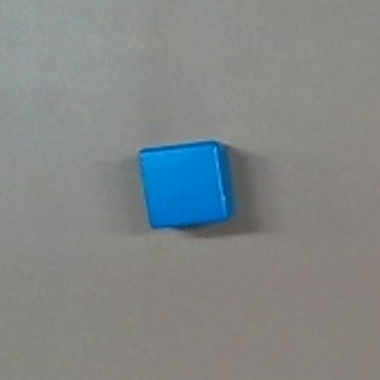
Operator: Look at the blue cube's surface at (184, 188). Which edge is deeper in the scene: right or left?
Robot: left
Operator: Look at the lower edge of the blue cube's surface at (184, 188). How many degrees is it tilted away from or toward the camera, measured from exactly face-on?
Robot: 0°
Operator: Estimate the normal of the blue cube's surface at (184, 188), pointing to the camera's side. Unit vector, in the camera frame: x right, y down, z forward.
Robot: (-0.18, 0.00, -0.98)
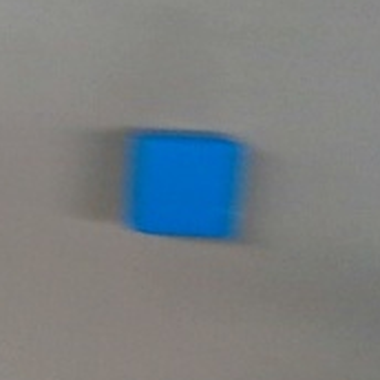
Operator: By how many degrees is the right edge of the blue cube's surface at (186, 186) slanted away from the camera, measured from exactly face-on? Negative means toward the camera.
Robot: 3
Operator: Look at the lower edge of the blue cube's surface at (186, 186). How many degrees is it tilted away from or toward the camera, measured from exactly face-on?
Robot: 8° away
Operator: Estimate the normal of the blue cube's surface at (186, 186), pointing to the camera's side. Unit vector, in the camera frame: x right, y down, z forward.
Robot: (0.05, 0.14, -0.99)
